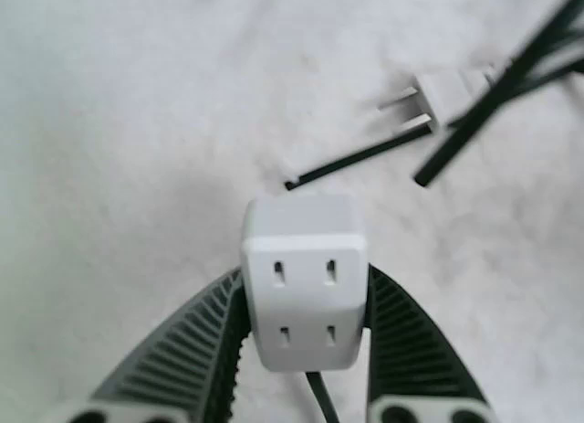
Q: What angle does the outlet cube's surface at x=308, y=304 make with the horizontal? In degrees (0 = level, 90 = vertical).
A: 22°.
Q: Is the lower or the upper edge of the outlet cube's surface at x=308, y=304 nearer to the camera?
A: Upper.
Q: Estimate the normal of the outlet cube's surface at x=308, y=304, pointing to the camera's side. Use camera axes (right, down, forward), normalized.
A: x=-0.02, y=0.53, z=-0.85
